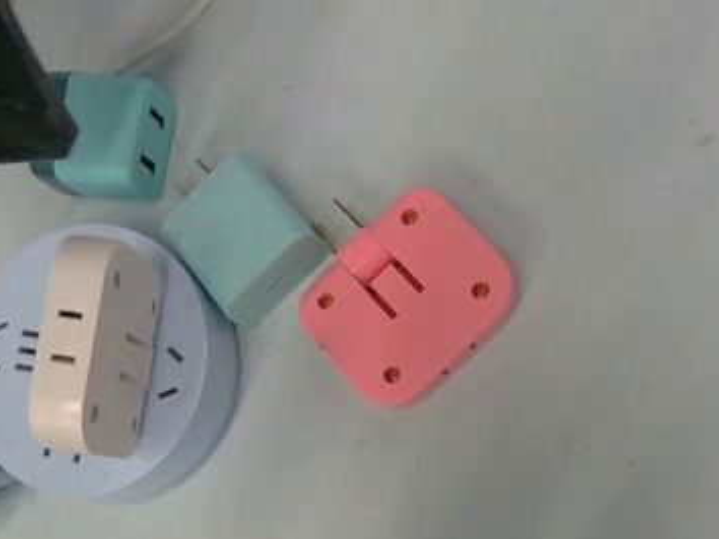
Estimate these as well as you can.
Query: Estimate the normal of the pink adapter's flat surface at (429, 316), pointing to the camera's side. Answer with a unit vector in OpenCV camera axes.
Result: x=-0.30, y=-0.28, z=-0.91
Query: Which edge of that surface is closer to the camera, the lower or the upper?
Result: the lower edge
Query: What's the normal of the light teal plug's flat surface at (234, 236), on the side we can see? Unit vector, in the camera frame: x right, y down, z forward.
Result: x=-0.30, y=-0.28, z=-0.91
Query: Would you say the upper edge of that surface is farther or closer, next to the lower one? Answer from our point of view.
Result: farther
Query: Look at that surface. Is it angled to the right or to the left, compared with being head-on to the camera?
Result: to the left
